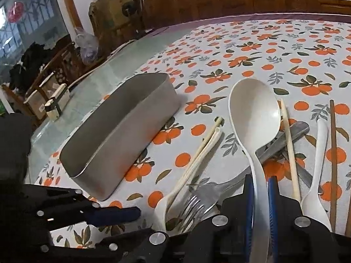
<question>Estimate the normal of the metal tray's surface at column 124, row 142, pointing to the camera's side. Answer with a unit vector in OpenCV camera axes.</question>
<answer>(0.69, 0.18, -0.70)</answer>
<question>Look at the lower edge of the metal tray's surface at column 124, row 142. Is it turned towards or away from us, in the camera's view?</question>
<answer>Away from us.</answer>
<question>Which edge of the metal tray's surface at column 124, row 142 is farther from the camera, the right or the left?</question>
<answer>The right edge.</answer>
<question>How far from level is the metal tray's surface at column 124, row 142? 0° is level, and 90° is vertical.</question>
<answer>89 degrees.</answer>
